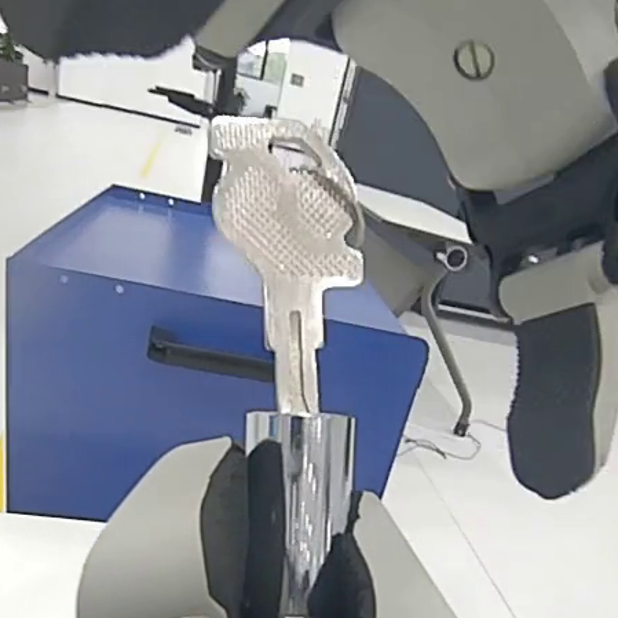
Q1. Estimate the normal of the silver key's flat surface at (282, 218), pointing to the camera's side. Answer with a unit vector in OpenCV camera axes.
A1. (0.07, -0.19, -0.98)

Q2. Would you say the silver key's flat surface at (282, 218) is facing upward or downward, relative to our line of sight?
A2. Upward

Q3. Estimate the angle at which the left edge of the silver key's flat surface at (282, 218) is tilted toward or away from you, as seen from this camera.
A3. Toward me by 2 degrees

